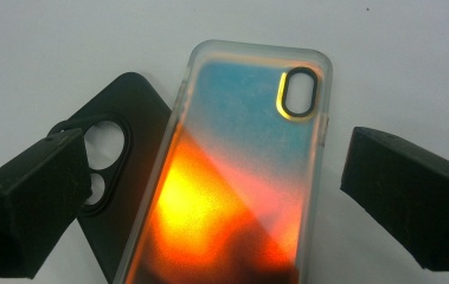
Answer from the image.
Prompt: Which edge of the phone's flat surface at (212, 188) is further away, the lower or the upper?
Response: Upper

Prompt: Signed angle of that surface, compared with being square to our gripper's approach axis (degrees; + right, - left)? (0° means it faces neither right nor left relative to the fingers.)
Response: -13

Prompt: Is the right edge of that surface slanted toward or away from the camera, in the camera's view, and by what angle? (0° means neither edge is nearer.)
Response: Toward by 7 degrees

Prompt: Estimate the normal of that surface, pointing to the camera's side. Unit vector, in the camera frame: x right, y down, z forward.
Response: [-0.08, -0.34, -0.94]

